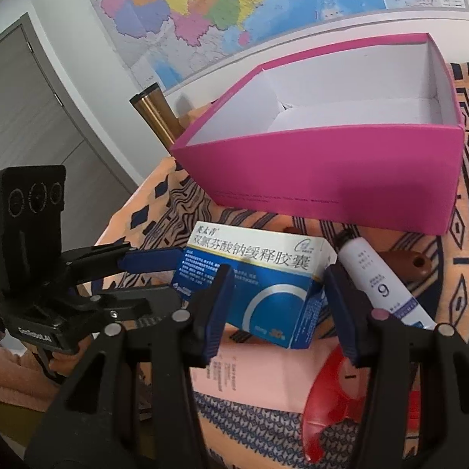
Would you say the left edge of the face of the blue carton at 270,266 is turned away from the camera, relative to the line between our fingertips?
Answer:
Yes.
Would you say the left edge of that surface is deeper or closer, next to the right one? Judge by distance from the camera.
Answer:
Deeper.
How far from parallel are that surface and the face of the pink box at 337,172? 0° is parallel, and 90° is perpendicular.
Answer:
76°.
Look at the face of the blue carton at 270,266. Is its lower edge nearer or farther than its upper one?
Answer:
Nearer.
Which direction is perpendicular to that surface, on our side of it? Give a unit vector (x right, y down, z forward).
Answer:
[-0.63, -0.33, -0.70]
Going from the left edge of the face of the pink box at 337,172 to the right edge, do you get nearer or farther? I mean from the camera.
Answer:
Nearer.
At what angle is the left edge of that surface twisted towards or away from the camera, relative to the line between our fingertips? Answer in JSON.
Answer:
{"direction": "away", "degrees": 25}
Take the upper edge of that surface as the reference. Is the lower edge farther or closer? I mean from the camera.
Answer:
Farther.
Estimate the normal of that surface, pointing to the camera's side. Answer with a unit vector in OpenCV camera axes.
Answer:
[-0.49, 0.82, -0.28]
